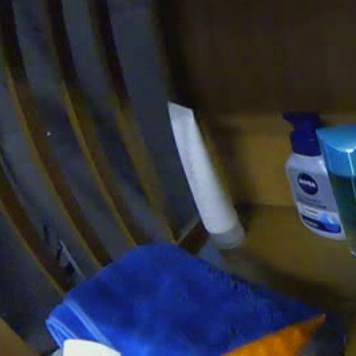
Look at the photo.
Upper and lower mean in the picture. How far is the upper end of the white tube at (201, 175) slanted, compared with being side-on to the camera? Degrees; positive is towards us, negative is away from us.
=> 27
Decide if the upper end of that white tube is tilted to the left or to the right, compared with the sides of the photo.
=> left
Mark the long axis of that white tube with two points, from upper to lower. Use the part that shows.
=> (176, 101) and (232, 247)
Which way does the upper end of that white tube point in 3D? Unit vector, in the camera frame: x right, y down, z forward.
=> (-0.32, -0.84, -0.43)
